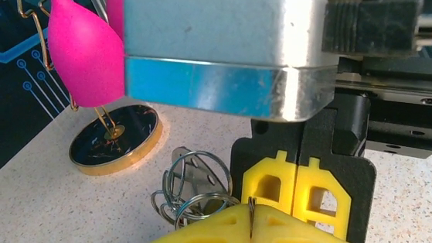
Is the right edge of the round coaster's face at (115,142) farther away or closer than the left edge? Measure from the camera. closer
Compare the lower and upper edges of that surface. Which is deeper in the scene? upper
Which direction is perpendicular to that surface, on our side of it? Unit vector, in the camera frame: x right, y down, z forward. x=-0.26, y=-0.75, z=-0.61
